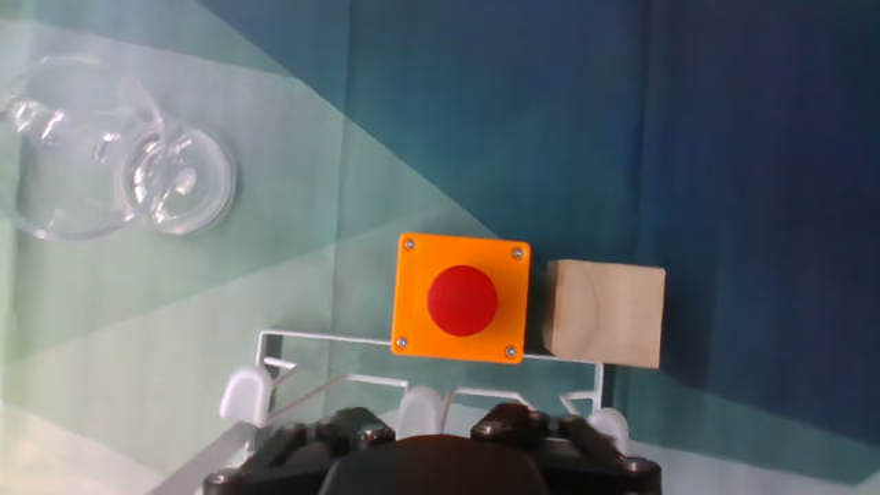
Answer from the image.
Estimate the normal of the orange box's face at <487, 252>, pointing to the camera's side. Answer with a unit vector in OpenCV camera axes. x=-0.01, y=-0.03, z=-1.00
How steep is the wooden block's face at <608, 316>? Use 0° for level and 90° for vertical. 9°
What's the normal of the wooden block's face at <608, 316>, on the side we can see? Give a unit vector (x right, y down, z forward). x=-0.13, y=0.04, z=-0.99
